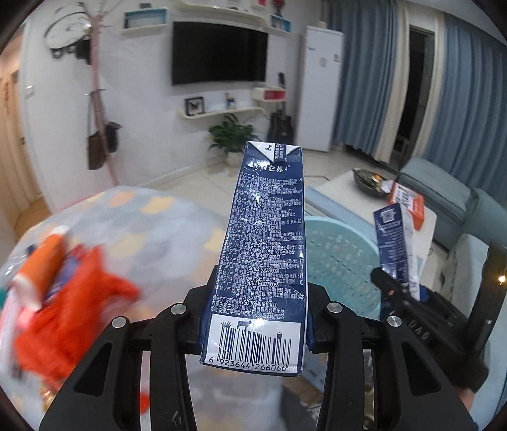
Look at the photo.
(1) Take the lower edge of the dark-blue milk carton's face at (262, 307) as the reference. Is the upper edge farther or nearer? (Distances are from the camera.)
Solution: Farther.
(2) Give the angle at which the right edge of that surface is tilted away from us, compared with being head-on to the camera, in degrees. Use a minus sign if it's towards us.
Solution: 0
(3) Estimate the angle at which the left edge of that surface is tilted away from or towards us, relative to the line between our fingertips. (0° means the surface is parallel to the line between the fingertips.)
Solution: 2° away from us.
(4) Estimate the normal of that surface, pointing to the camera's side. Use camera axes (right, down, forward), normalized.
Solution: x=-0.04, y=-0.63, z=-0.78
